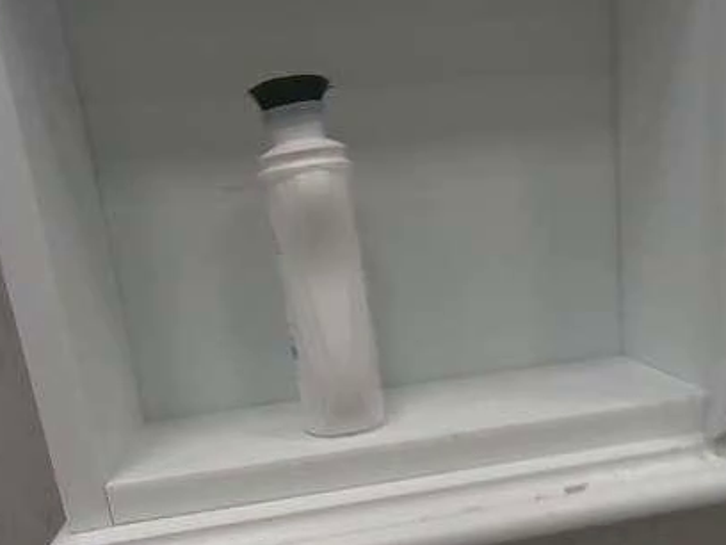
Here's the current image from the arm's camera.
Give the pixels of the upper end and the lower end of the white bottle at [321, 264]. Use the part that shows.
[290, 75] and [349, 434]
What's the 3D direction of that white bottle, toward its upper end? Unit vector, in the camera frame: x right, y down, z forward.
[-0.14, -0.99, -0.06]
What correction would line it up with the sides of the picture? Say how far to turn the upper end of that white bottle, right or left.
turn it 9° right
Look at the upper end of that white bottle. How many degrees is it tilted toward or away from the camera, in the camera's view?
2° toward
